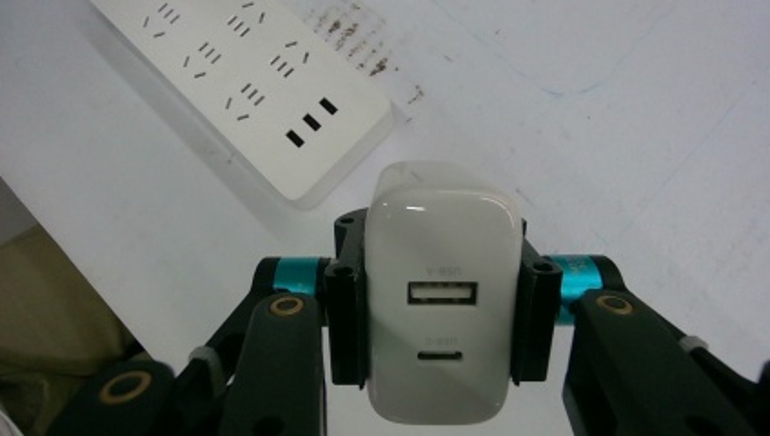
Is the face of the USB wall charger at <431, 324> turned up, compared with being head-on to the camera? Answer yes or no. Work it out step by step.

Normal (right, down, forward): (-0.02, 0.24, -0.97)
Result: no

